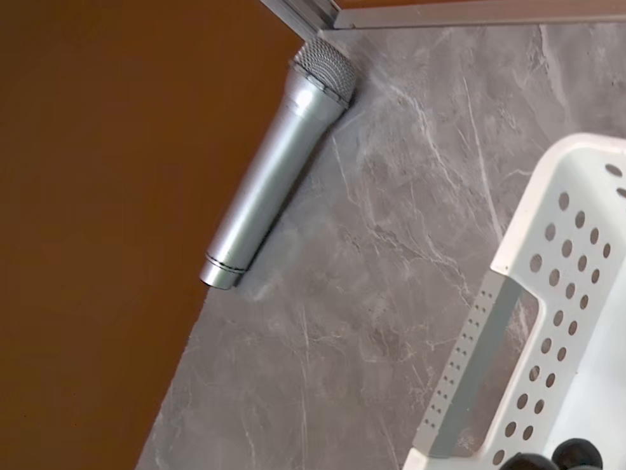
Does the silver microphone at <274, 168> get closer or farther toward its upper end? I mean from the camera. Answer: closer
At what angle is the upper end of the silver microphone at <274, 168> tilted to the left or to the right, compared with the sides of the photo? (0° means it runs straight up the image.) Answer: 27 deg right
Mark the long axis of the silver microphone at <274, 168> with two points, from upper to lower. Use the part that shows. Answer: <336, 49> and <214, 287>
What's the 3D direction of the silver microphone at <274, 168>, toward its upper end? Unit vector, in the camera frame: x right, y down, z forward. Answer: [0.47, -0.84, -0.28]
